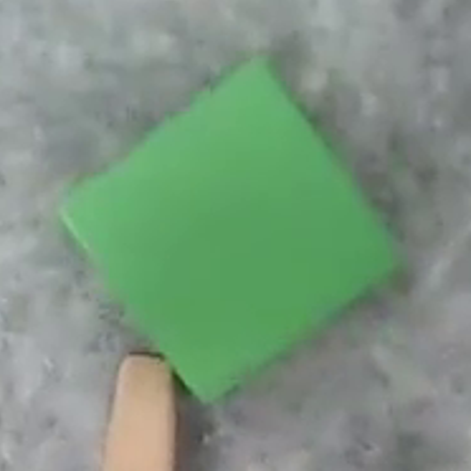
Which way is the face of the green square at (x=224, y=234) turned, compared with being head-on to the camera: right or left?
right
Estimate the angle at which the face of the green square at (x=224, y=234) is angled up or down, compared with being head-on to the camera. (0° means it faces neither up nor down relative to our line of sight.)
down by 1 degree
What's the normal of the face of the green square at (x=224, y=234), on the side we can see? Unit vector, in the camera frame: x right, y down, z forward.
[0.15, 0.02, -0.99]
